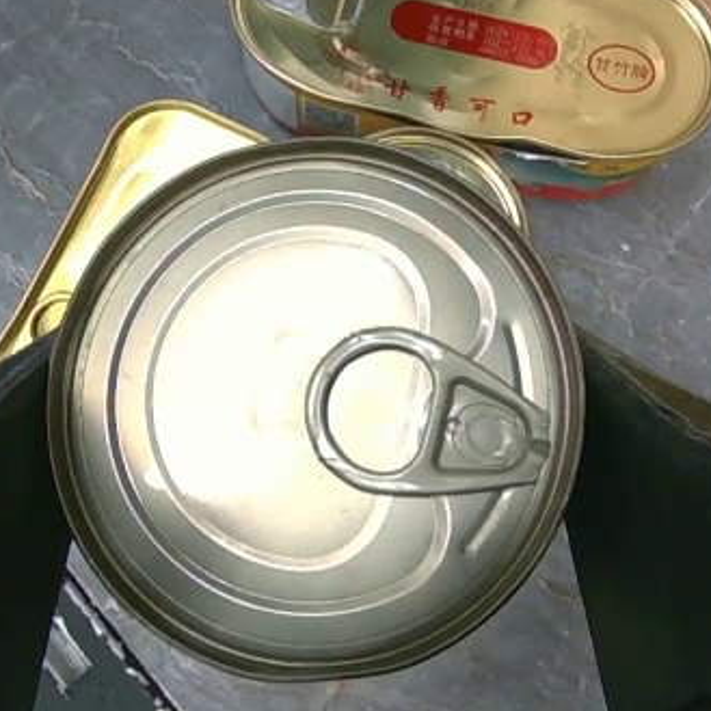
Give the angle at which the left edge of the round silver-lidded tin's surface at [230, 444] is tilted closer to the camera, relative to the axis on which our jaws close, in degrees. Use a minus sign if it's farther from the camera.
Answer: -3
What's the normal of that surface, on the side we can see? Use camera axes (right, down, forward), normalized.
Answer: x=-0.01, y=-0.14, z=-0.99
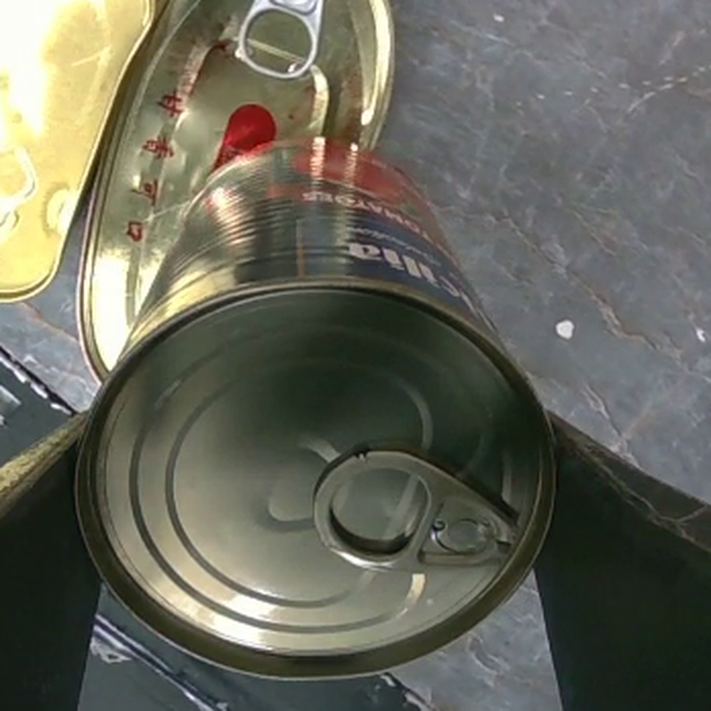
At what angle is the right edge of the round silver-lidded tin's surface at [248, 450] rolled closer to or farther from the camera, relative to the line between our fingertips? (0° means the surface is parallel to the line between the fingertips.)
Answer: farther from the camera by 3 deg
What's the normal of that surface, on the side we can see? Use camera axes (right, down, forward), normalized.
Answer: x=0.09, y=0.38, z=-0.92
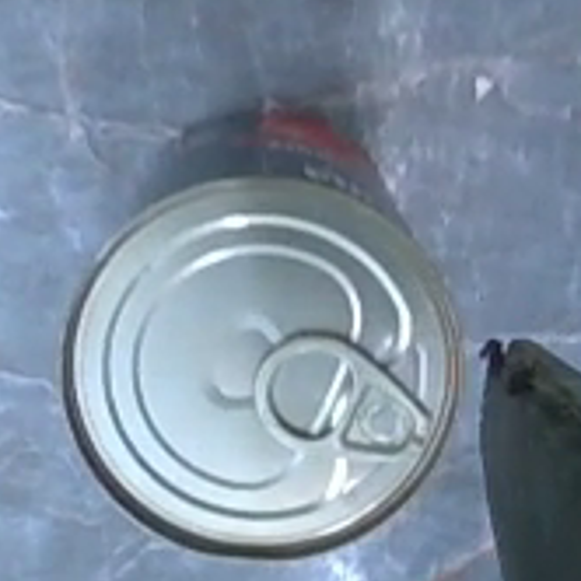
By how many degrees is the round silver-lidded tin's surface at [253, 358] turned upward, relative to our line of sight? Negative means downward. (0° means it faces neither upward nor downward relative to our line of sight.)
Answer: -17
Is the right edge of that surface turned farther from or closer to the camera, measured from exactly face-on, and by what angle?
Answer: 0 deg
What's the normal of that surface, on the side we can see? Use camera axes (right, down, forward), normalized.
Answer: x=0.03, y=0.24, z=-0.97
